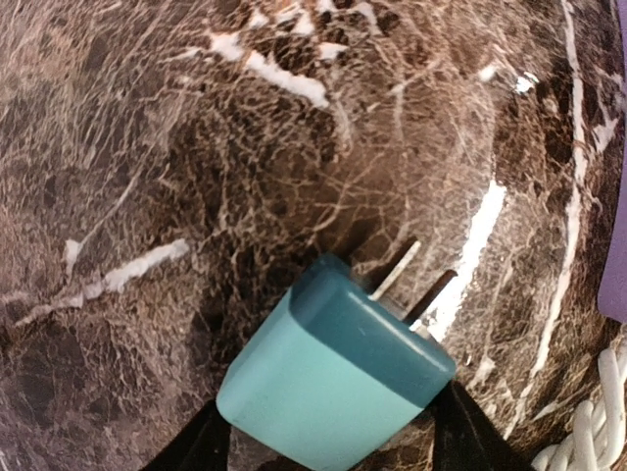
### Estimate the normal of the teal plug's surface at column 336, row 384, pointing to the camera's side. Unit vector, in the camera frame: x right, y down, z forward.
[0.01, 0.17, -0.99]

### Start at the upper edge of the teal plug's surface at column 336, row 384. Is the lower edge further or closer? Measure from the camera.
Further

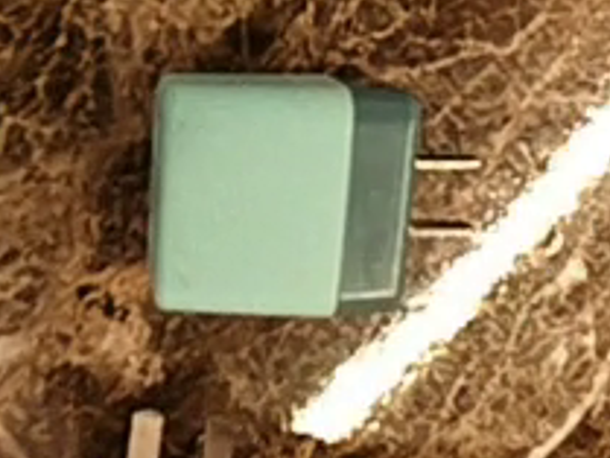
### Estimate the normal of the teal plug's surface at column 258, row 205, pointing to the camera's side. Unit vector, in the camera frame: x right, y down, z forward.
[0.16, 0.24, -0.96]

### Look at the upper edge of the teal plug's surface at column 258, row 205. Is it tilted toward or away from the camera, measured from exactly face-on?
Toward the camera

